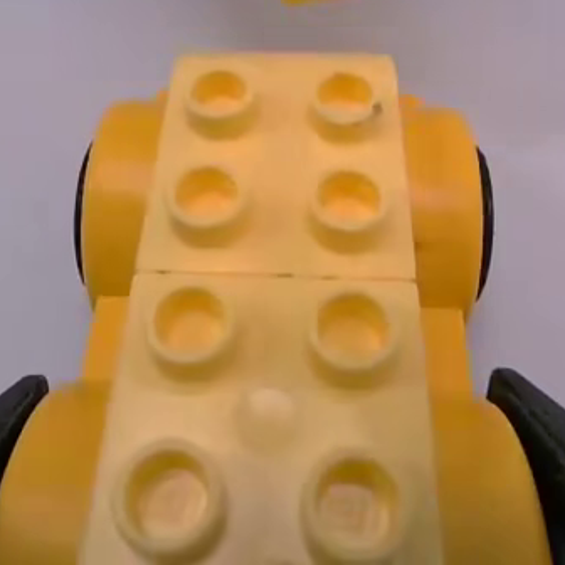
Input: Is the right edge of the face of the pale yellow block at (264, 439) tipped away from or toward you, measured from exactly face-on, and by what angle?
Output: toward by 3 degrees
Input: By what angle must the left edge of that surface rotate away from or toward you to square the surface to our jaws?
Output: turn it toward me by 2 degrees
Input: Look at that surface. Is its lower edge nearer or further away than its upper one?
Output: nearer
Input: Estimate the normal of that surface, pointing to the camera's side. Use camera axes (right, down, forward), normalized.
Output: x=-0.04, y=-0.45, z=-0.89
